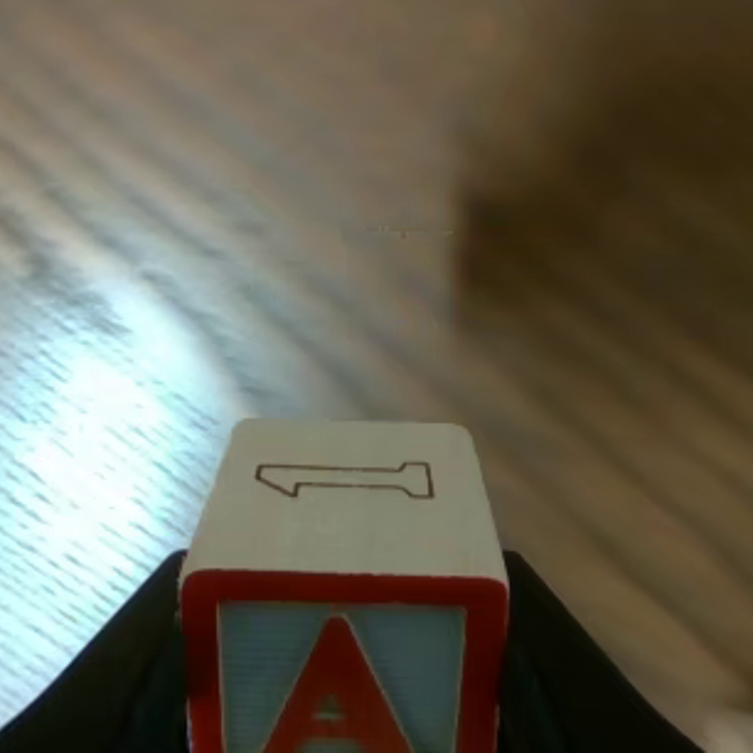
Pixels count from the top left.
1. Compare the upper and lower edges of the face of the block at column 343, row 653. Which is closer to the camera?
The upper edge
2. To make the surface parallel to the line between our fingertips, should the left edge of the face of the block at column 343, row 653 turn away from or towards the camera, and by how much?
0 deg
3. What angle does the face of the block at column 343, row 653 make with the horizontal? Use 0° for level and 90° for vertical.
5 deg
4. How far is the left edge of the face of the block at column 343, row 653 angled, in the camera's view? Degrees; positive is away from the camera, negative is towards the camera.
0
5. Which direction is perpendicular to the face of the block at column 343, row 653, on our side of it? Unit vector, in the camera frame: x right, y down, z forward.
x=0.04, y=0.28, z=-0.96
